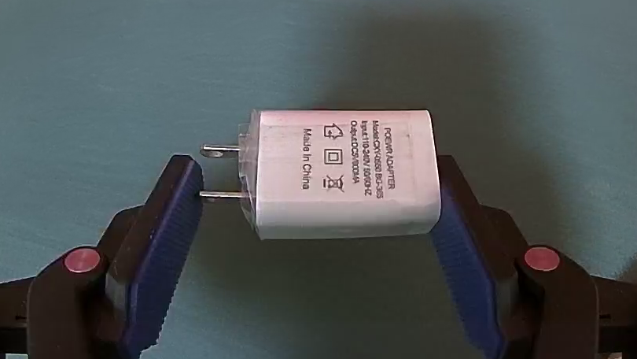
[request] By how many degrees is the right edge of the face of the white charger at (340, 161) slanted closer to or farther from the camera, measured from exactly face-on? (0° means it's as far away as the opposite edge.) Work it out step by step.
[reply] Normal (right, down, forward): (0.05, -0.33, -0.94)
Result: Farther by 5 degrees.
